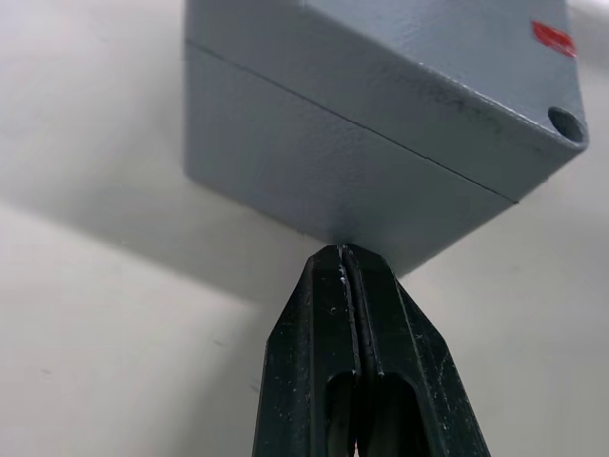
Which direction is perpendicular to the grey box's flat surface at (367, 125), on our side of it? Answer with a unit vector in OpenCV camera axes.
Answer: [-0.24, 0.76, -0.61]
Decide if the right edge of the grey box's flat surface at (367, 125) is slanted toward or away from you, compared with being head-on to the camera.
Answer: Toward
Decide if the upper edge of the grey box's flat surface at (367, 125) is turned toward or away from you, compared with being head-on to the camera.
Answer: Toward
